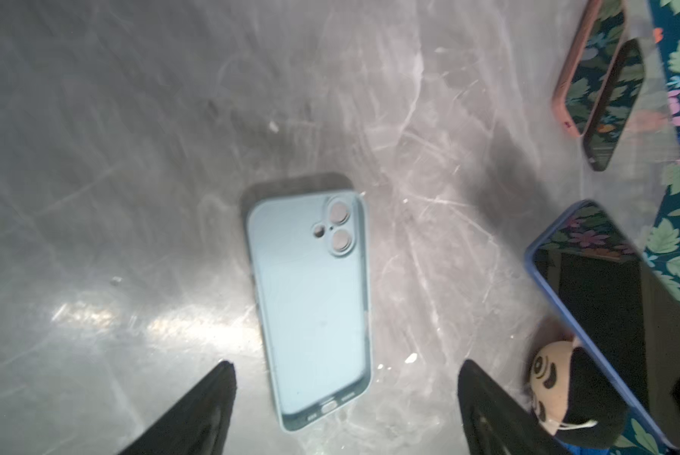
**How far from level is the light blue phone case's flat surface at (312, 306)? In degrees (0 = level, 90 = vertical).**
0°

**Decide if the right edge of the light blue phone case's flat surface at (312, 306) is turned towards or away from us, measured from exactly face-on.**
away

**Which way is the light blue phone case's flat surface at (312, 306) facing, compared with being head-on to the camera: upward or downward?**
down

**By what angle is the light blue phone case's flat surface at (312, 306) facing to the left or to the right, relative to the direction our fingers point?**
30° right

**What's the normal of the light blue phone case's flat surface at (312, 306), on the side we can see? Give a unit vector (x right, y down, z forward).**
[0.46, 0.18, -0.87]

